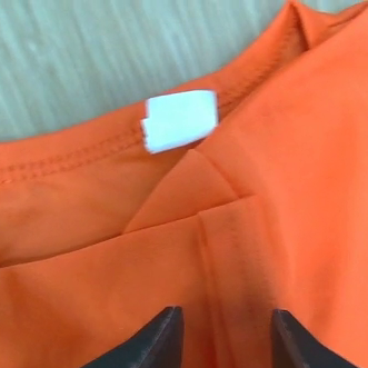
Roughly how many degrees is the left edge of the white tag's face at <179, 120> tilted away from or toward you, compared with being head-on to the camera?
15 deg toward
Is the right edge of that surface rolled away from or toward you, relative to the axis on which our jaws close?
Away
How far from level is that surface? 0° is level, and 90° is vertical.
6 deg
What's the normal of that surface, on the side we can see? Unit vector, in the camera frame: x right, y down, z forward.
x=0.27, y=0.03, z=-0.96
